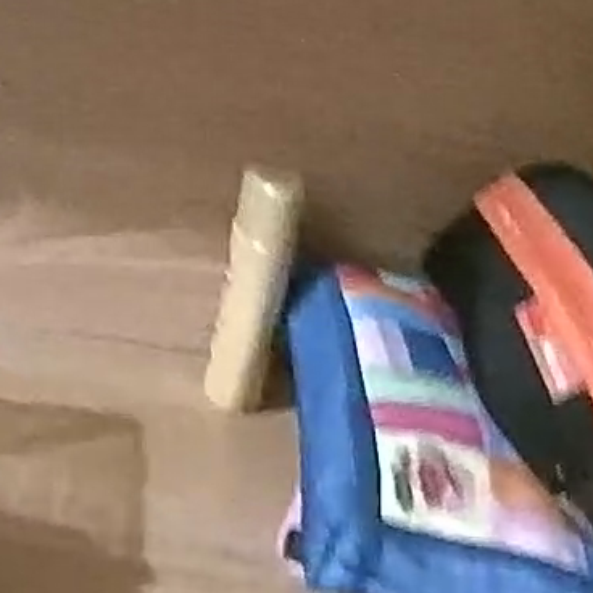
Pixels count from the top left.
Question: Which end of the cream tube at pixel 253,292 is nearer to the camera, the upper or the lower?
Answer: the upper end

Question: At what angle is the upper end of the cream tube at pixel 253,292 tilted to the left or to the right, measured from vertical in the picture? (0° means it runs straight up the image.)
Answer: to the right by 11°

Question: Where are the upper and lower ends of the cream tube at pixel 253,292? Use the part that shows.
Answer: 275,170 and 229,413

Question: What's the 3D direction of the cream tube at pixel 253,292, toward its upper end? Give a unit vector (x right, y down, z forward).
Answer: [0.20, -0.89, -0.41]

